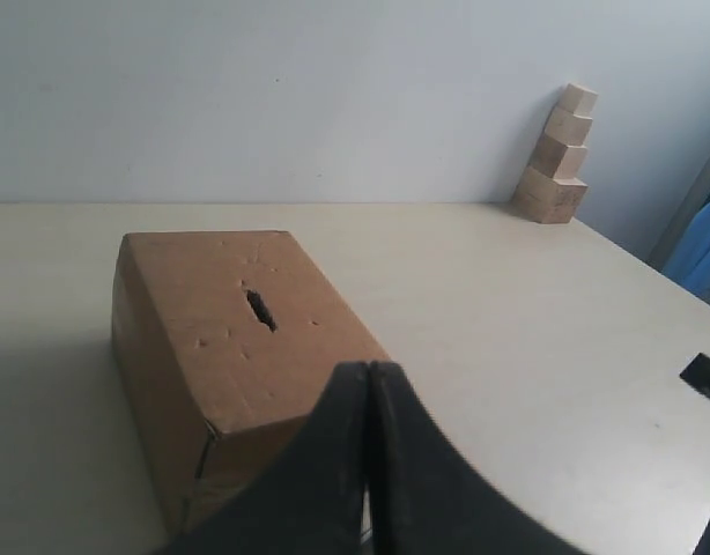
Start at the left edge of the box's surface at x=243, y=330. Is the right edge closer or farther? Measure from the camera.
Farther
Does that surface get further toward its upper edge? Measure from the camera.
Yes
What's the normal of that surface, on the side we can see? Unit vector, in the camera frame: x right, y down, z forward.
[0.28, -0.82, -0.50]
